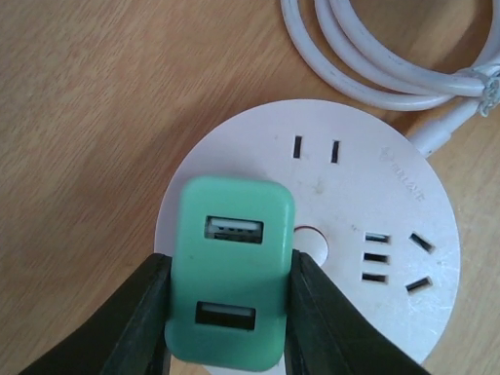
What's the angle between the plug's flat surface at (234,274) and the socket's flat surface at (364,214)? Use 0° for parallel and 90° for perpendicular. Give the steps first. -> Normal (right, down, forward): (0.03, -0.03, -1.00)
Other normal: (0.03, 0.00, -1.00)
Result: 2 degrees.
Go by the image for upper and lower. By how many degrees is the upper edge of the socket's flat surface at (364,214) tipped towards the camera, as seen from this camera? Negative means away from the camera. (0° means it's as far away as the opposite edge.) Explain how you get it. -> Normal (right, down, forward): (0.03, 0.00, -1.00)
Result: 3
